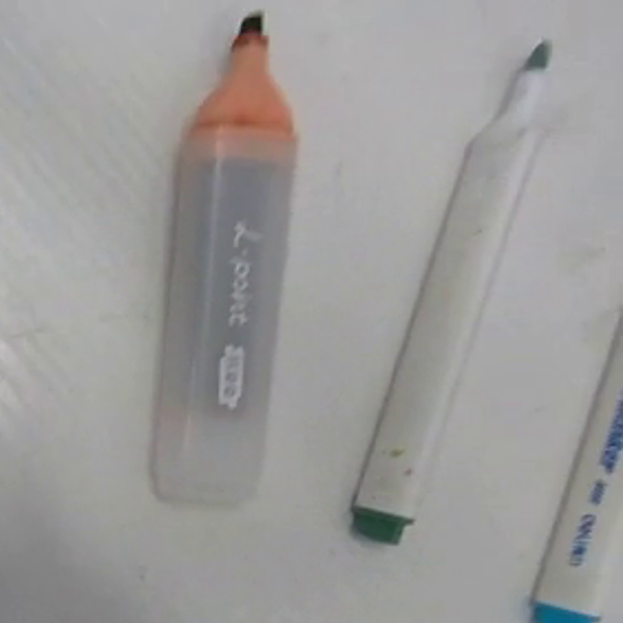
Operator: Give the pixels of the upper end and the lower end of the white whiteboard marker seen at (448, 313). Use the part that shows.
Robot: (539, 43) and (373, 539)
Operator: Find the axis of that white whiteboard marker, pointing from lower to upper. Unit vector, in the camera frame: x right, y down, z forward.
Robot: (0.24, -0.94, 0.23)
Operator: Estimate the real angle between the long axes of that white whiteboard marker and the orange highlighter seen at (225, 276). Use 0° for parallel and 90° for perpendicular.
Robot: 12 deg
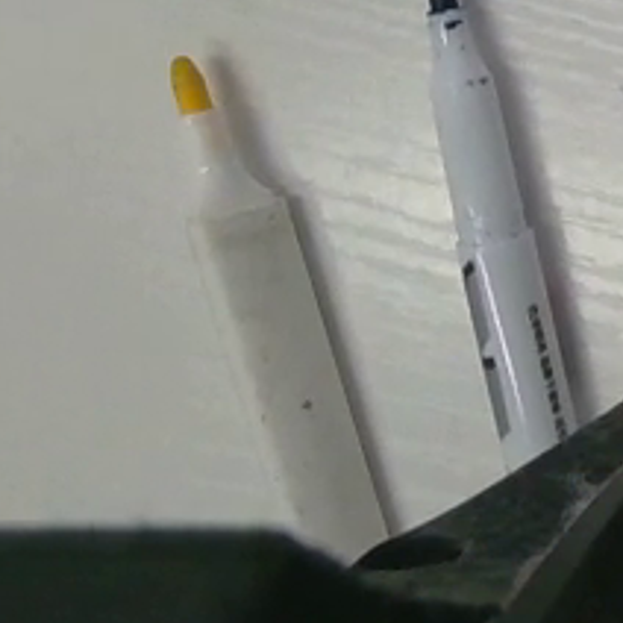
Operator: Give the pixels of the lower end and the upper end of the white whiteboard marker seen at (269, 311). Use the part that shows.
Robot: (352, 558) and (186, 58)
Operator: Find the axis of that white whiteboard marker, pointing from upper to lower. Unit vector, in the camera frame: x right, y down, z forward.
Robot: (0.29, 0.93, 0.22)
